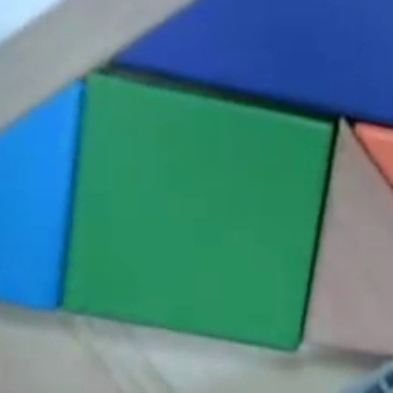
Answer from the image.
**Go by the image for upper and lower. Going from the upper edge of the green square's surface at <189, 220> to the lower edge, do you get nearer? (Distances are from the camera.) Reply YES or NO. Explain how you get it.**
Normal (right, down, forward): x=-0.30, y=0.15, z=-0.94
Result: NO

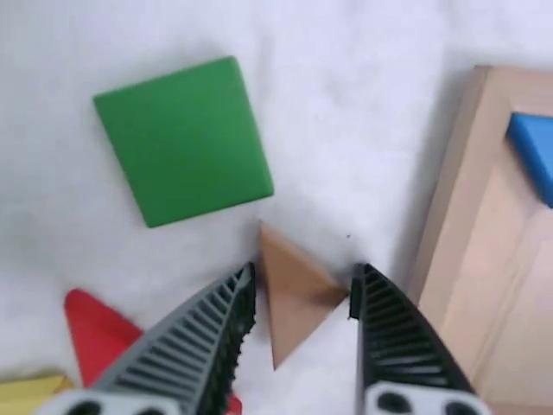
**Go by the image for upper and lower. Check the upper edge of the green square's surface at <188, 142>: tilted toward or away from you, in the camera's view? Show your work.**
Normal (right, down, forward): x=0.01, y=0.34, z=-0.94
Result: toward me

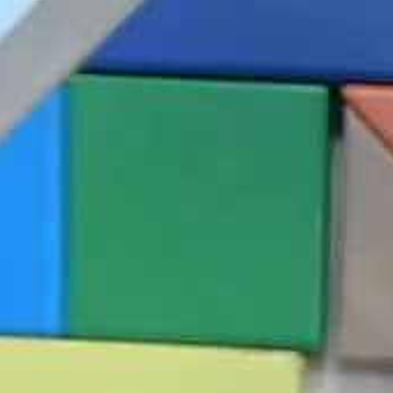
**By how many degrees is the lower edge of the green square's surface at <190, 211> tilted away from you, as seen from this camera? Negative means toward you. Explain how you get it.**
Normal (right, down, forward): x=-0.17, y=-0.14, z=-0.97
Result: -7

